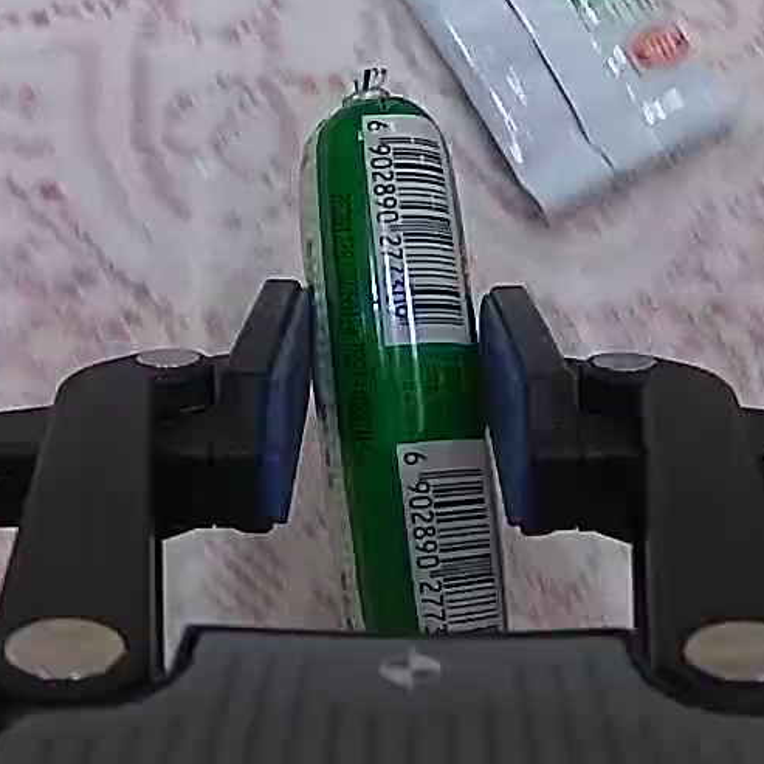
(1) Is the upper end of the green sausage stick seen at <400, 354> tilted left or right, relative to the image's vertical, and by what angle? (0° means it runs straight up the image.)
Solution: 6° left
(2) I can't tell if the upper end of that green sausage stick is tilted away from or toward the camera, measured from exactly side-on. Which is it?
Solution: away
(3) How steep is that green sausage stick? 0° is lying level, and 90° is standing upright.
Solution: 6°
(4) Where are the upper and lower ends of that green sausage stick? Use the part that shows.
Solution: <369, 68> and <433, 637>
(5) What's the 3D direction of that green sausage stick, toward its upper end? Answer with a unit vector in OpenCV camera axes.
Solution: (-0.10, -0.98, 0.19)
